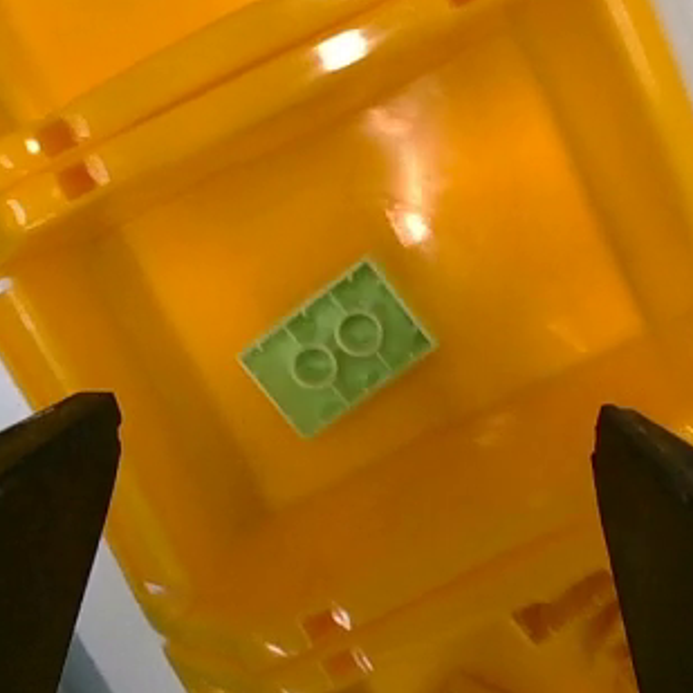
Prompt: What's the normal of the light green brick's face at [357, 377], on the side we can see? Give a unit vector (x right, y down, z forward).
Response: [-0.02, 0.12, -0.99]

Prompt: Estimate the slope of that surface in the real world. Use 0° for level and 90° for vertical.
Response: 3°

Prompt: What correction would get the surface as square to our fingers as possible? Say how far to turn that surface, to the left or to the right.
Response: Turn it 2° left

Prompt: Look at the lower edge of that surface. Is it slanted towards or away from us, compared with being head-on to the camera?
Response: Away

